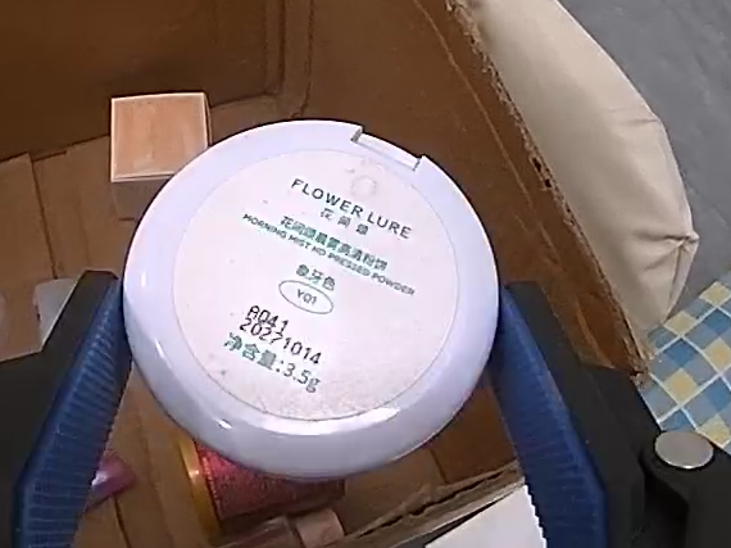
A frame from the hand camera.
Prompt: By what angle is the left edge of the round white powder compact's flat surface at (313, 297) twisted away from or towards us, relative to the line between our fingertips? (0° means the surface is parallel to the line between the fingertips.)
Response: Away from us by 2 degrees

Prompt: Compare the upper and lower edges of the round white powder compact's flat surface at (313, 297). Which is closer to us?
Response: The lower edge

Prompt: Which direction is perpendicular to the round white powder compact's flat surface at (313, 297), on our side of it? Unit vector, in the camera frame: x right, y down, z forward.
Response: x=0.05, y=-0.32, z=-0.95

